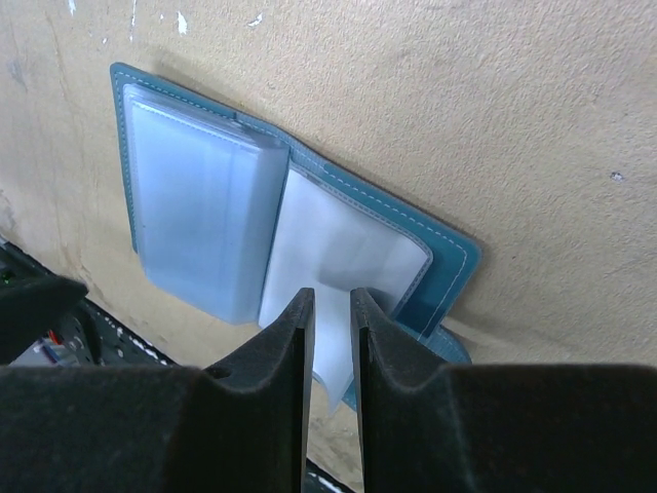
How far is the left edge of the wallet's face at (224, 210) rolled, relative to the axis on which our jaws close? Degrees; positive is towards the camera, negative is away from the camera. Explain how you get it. Normal (right, down, forward): (-0.41, 0.49, -0.77)
Line between the fingertips: (1.00, -0.01, -0.02)
Result: -23
